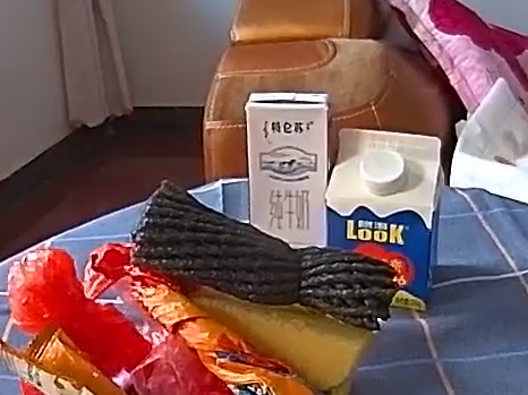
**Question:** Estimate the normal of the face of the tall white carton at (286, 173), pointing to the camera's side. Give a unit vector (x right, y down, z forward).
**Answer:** [-0.10, 0.38, -0.92]

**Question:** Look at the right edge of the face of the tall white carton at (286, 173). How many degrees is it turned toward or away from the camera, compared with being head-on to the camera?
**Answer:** 4 degrees toward

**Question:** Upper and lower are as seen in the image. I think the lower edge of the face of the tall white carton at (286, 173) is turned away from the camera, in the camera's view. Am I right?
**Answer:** yes

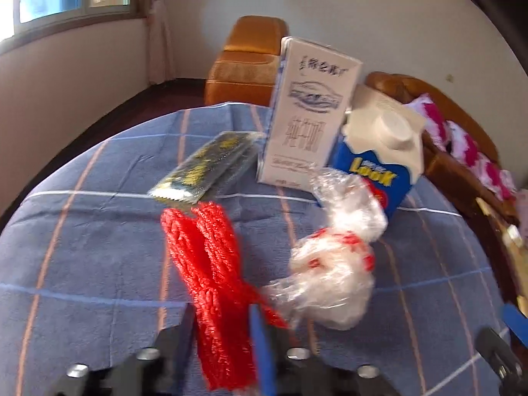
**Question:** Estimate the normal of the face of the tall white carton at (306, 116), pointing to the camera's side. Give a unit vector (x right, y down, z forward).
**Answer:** [-0.03, 0.64, -0.77]

